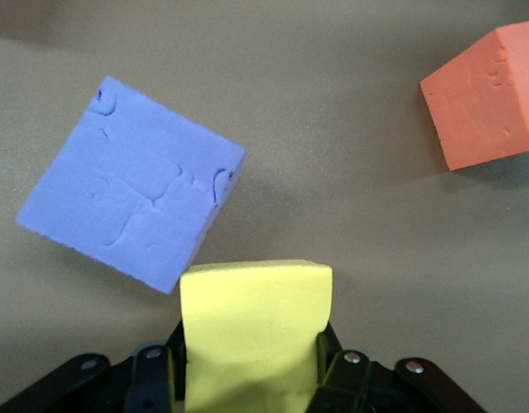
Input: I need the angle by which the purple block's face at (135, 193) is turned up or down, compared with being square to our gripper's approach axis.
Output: up by 11 degrees
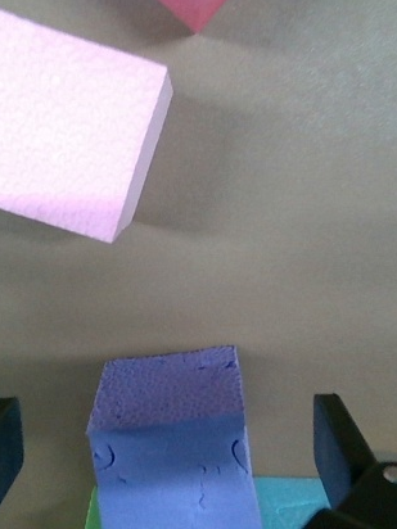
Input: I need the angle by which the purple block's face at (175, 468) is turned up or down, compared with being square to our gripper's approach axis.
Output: down by 1 degree
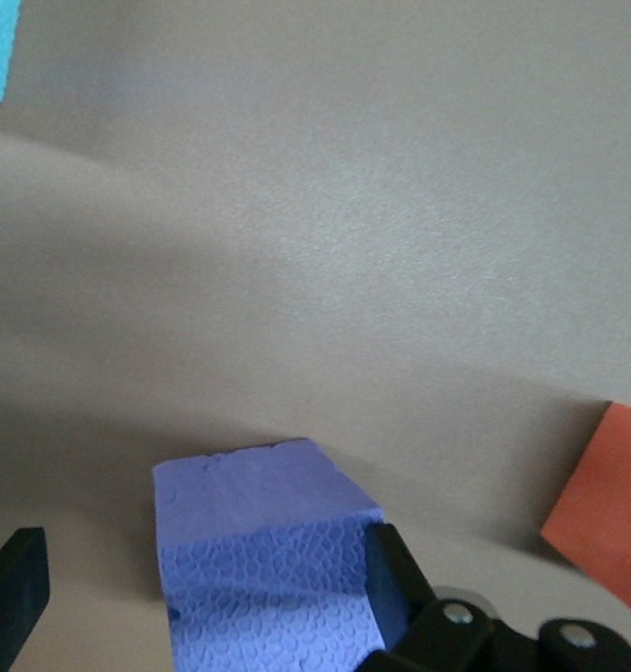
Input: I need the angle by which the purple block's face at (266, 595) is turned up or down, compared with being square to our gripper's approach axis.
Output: up by 5 degrees
